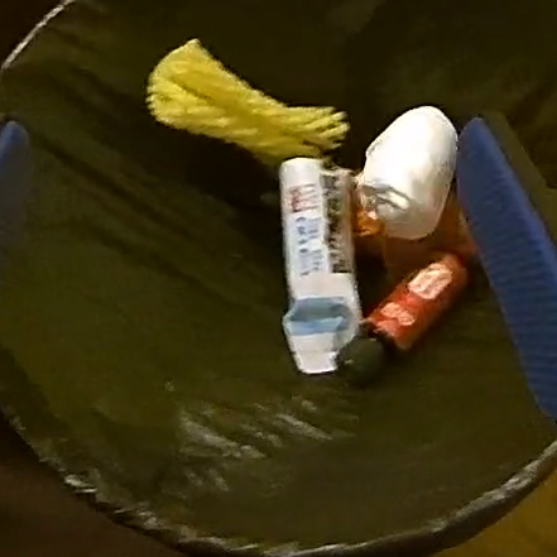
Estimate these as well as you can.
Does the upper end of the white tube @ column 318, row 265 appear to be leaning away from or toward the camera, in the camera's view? Away.
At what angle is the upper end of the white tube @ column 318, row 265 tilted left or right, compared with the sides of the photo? Left by 3 degrees.
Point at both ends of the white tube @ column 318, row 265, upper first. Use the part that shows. column 312, row 156 and column 324, row 374
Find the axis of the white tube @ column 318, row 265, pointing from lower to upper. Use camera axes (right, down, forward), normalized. (-0.03, -0.93, 0.37)
